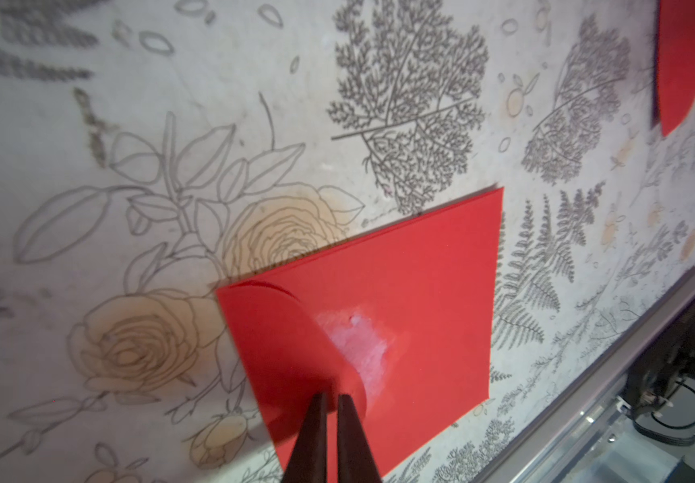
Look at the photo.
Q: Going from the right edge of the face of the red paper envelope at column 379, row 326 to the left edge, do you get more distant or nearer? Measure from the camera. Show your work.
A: Normal (right, down, forward): [0.47, 0.24, -0.85]
Result: Nearer.
